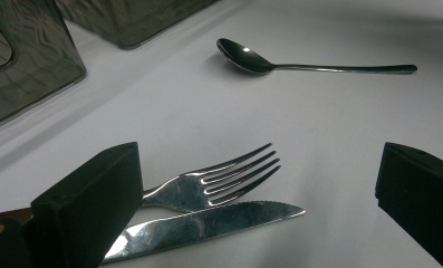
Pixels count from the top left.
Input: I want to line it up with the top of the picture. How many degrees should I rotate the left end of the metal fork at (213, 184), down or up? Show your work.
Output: Ends: left (142, 205); right (280, 165)
Result: Turn it 16° up.
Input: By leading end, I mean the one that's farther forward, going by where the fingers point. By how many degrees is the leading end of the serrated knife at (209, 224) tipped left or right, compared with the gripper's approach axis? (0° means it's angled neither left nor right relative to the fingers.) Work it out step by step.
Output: Ends: right (303, 204); left (102, 247)
Axis, left to right (right, down, forward): (0.98, -0.13, 0.18)
Fingers: (0.06, -0.30, 0.95)
Result: 75° right.
